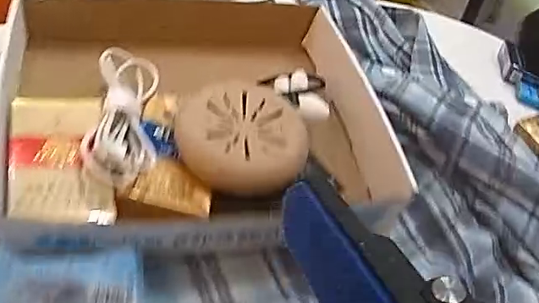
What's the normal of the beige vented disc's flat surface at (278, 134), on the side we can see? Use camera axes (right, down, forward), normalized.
(0.25, -0.65, -0.72)
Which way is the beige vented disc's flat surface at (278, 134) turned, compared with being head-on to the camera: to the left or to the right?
Right
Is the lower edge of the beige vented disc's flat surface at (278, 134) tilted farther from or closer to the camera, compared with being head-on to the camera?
Closer
